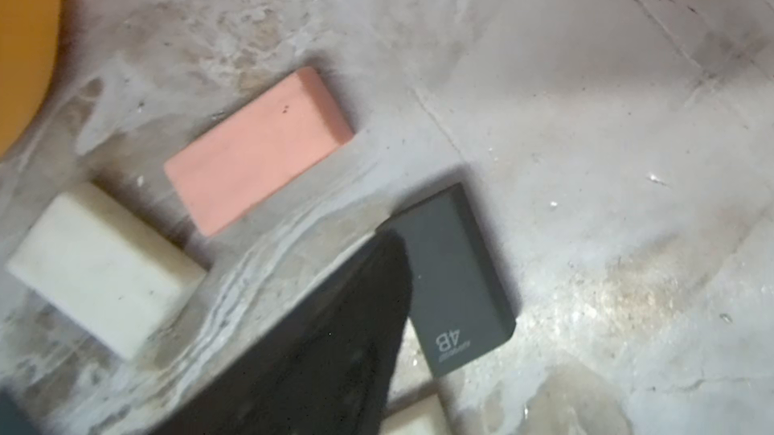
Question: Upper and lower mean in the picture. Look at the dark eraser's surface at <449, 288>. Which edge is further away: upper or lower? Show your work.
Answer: Normal (right, down, forward): (-0.39, 0.31, -0.87)
Result: the lower edge

